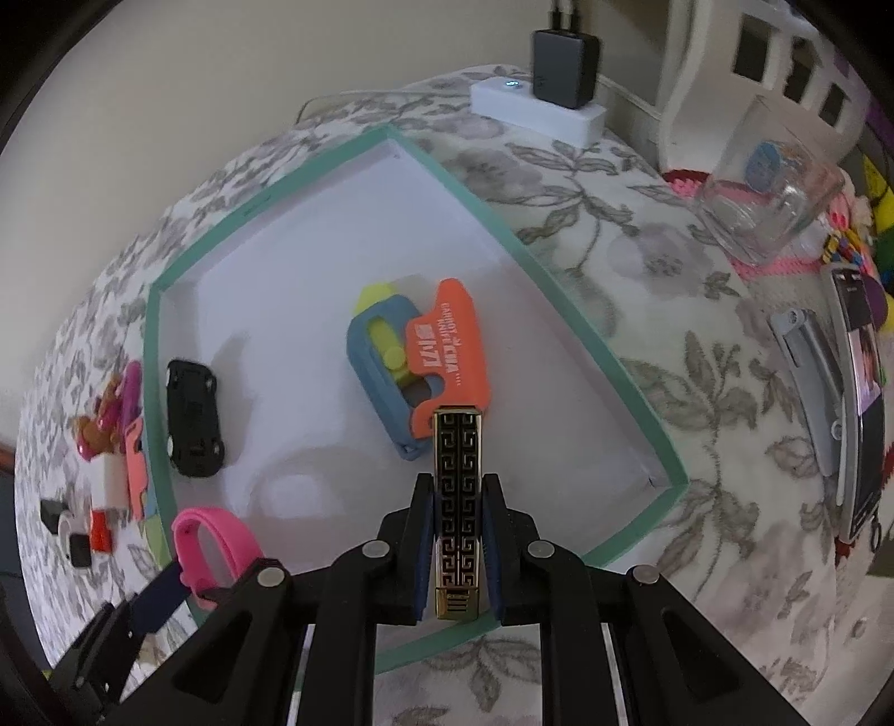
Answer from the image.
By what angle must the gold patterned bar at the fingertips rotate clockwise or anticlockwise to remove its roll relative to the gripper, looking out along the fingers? turn it 1 deg clockwise
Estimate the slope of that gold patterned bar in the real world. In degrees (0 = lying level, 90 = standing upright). 12 deg
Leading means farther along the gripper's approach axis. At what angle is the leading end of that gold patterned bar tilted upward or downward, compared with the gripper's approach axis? 69 deg up
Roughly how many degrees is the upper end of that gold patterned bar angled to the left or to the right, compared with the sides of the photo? 1 deg left
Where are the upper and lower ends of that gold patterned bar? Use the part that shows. [456, 406] and [459, 620]
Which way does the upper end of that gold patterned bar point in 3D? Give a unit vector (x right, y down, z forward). (-0.01, -0.98, 0.20)
